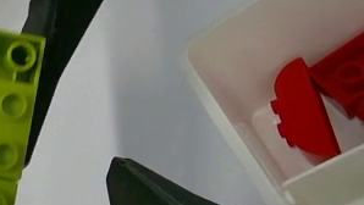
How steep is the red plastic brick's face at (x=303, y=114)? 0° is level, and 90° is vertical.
5°.
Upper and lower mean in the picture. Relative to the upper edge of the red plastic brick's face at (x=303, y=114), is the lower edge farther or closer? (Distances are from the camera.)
Closer.
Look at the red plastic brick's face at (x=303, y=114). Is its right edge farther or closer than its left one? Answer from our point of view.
Closer.
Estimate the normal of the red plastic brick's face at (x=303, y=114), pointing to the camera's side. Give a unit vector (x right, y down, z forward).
x=-0.42, y=-0.36, z=-0.84
